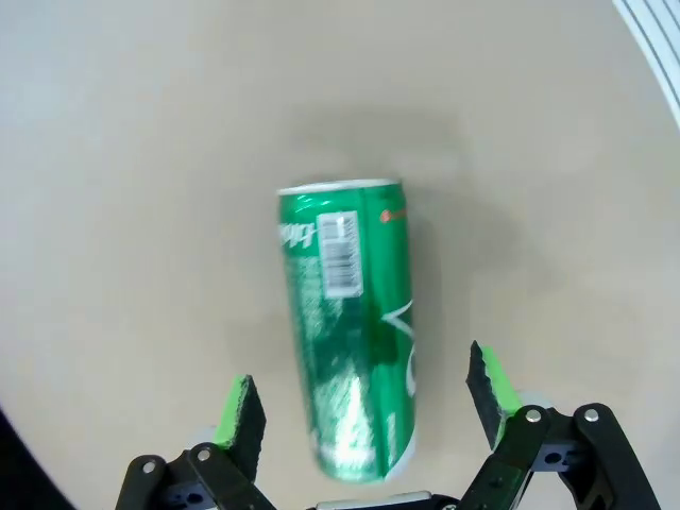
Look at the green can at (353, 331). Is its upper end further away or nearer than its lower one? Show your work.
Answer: Ends: upper (342, 181); lower (362, 482)
Axis, lower to upper (right, down, forward): x=-0.07, y=-0.98, z=-0.16
Result: Nearer.
